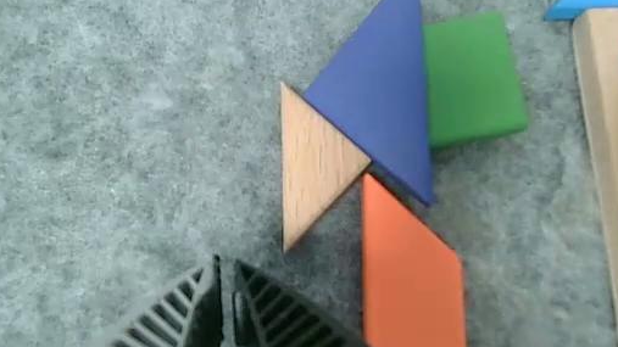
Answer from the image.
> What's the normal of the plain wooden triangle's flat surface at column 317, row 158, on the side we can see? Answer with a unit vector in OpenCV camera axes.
[0.10, -0.20, -0.97]
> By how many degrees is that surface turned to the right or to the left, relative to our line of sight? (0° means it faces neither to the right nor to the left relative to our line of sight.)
7° right.
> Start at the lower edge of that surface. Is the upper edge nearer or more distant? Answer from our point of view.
More distant.
